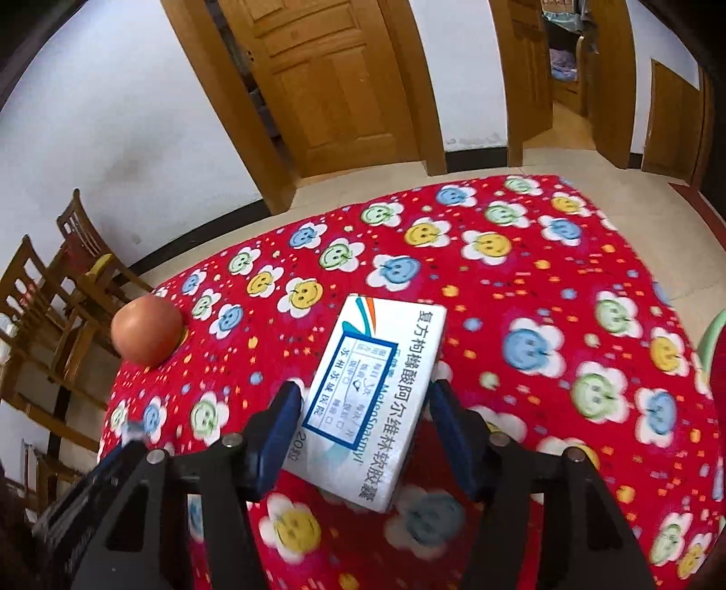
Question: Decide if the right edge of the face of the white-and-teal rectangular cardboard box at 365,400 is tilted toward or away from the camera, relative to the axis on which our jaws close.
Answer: Toward the camera

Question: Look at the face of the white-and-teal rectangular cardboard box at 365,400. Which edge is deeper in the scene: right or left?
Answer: The left edge

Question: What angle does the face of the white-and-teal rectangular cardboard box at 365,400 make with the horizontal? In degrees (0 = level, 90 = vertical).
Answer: 9°

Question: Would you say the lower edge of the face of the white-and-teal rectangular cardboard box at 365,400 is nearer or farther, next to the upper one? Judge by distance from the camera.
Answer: Nearer

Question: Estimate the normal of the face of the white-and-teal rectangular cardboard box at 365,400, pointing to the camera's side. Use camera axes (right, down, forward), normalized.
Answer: [-0.35, -0.50, -0.79]

